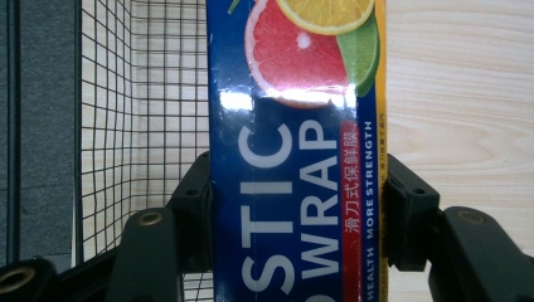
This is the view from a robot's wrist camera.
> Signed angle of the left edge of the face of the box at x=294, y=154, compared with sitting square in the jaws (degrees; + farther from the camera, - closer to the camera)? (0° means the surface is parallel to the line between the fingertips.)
2
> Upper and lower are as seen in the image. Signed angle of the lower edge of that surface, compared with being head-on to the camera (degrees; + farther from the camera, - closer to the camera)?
1
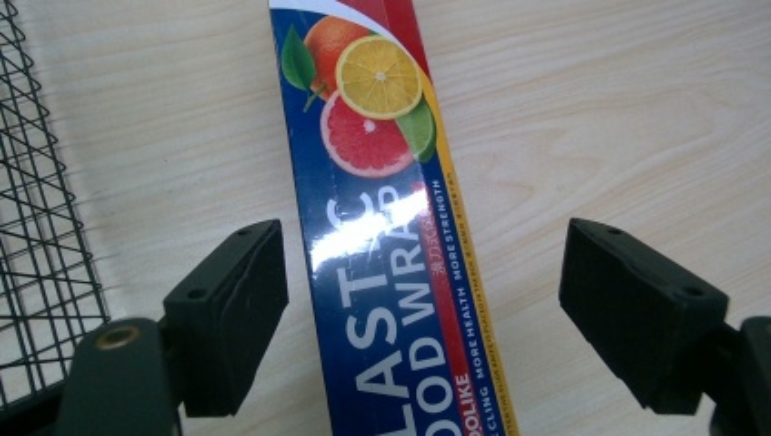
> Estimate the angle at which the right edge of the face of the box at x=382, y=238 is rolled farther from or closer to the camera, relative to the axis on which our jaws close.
6 degrees farther
